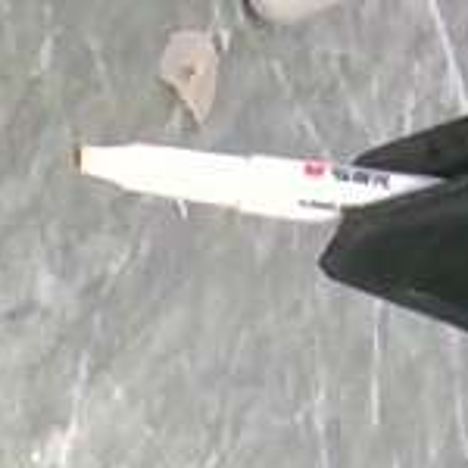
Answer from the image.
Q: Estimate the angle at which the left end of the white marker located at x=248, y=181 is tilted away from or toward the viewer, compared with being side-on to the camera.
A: toward by 7°
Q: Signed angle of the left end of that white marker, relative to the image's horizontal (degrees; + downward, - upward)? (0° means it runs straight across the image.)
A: -6
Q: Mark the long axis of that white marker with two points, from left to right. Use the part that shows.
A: x=74, y=164 and x=433, y=200
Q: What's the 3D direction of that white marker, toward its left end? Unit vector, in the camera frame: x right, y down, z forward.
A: [-0.98, -0.15, -0.11]
